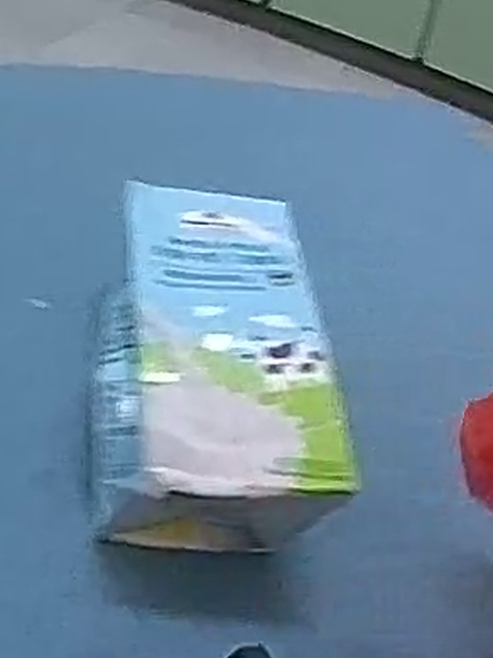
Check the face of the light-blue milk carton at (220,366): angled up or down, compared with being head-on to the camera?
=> Up.
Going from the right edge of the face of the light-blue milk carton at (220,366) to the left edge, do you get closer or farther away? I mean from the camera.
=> Closer.
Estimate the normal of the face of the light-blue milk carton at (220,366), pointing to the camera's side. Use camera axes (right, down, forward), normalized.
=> x=0.17, y=-0.80, z=-0.58
